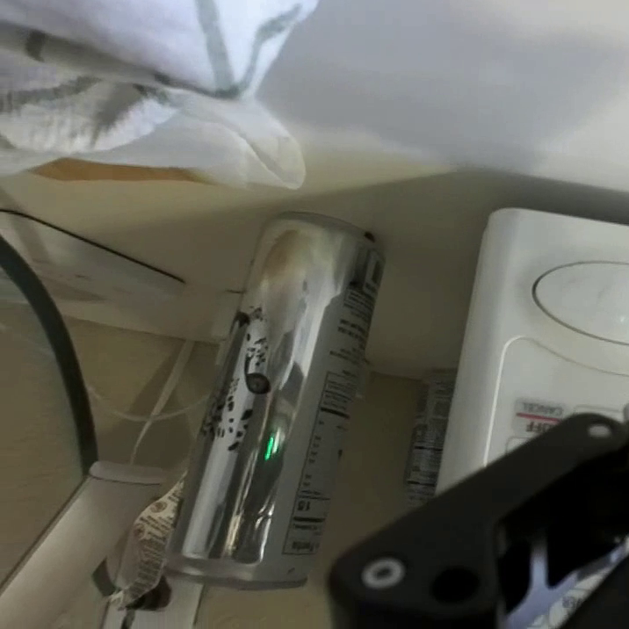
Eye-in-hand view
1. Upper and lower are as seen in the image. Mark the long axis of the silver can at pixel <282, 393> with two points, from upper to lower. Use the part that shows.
<324, 217> and <235, 589>
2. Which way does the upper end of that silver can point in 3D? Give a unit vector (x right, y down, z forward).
[0.21, -0.95, 0.22]
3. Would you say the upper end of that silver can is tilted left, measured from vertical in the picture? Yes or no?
No
